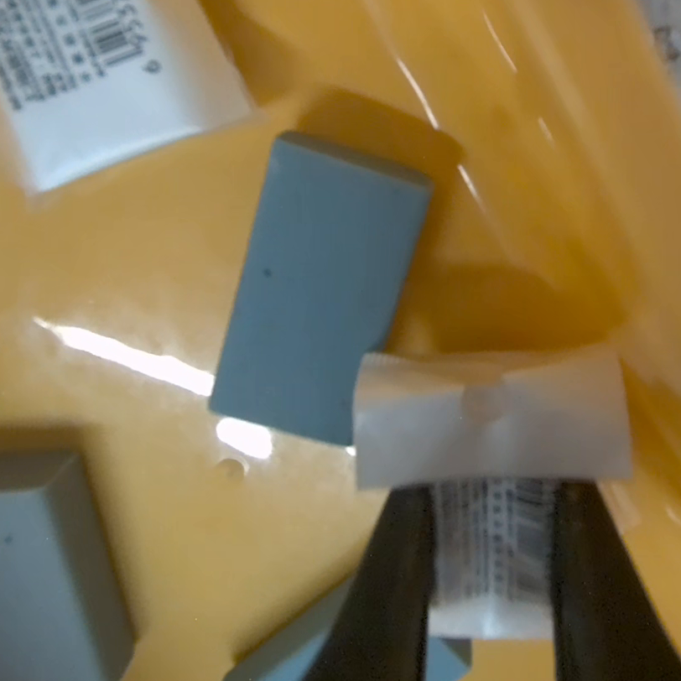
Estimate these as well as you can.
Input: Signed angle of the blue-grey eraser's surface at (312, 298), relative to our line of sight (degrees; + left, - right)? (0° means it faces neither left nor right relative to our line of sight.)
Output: 12
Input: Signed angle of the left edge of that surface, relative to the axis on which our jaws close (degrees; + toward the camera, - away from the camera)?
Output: 5
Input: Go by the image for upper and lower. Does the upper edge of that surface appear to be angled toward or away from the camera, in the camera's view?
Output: toward the camera
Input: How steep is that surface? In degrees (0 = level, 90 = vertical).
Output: 1°
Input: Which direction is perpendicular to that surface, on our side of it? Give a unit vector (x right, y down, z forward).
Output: x=-0.14, y=0.46, z=-0.88
